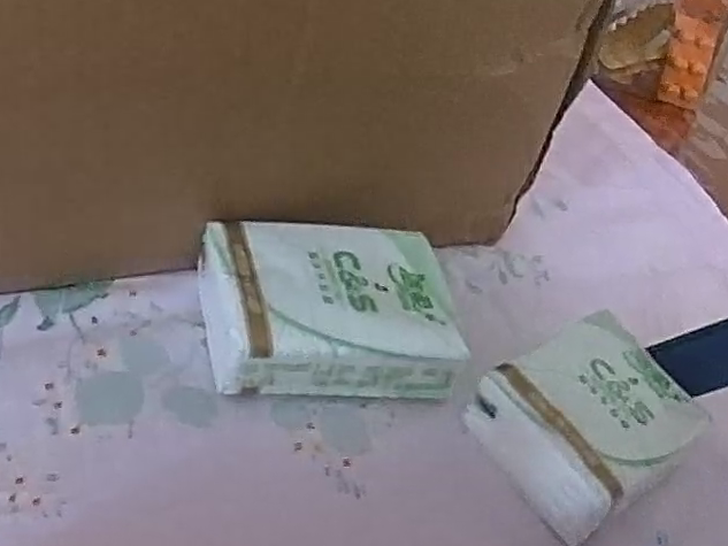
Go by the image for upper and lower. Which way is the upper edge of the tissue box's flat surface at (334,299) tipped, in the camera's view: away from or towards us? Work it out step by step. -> Normal (right, down, forward): [0.31, -0.70, -0.64]
Result: Away
